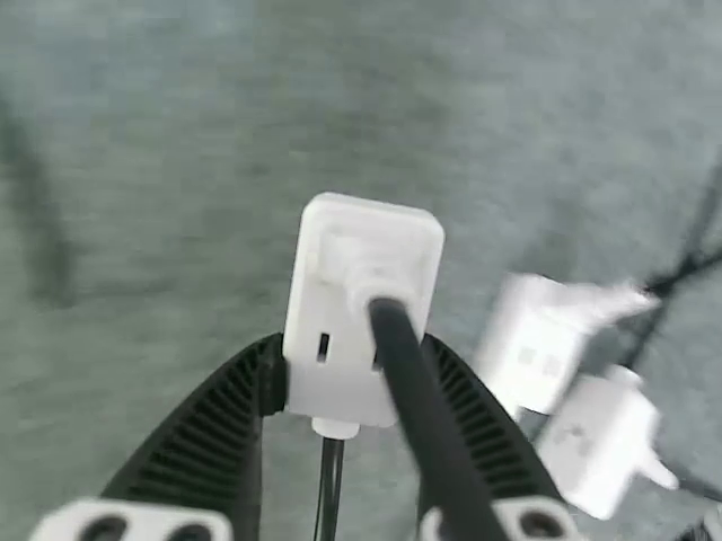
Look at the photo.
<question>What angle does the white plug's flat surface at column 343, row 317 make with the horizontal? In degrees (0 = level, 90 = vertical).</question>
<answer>17°.</answer>
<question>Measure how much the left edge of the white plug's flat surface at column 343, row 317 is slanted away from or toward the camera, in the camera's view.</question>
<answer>Away by 4°.</answer>
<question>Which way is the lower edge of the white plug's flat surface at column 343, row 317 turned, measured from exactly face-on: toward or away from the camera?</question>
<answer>Away.</answer>
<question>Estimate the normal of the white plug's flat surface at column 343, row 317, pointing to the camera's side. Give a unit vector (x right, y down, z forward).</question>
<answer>[-0.03, 0.20, -0.98]</answer>
